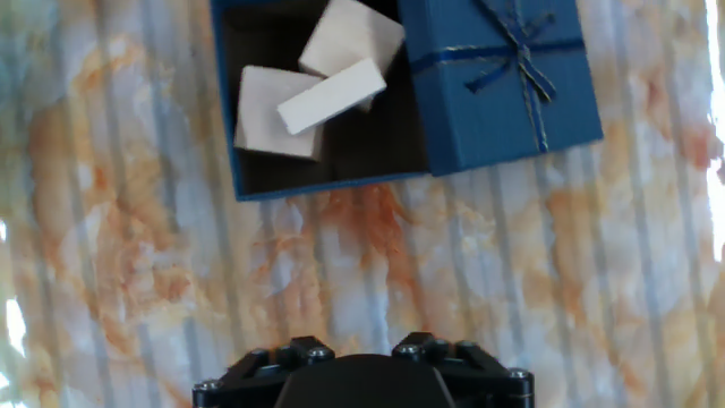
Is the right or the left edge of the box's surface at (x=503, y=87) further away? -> The right edge.
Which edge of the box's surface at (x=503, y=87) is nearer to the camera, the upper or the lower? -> The lower edge.
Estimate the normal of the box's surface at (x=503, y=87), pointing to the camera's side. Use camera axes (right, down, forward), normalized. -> (0.43, -0.07, -0.90)
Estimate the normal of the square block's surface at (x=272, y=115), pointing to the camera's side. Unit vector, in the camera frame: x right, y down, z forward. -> (-0.01, 0.00, -1.00)
